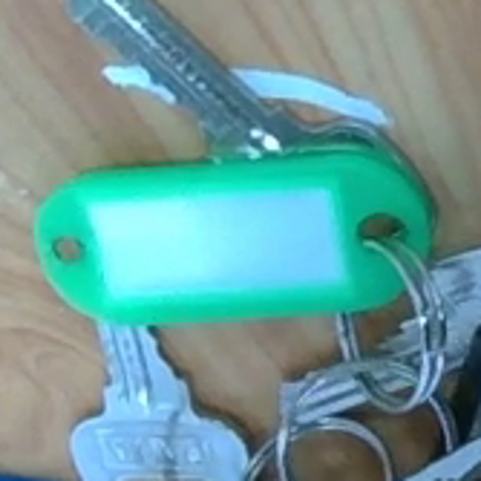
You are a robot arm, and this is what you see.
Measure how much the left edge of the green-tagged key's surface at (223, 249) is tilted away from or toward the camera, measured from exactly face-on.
Away by 16°.

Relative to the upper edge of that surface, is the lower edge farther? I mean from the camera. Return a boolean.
True

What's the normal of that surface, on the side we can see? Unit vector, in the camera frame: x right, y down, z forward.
x=-0.24, y=0.47, z=-0.85

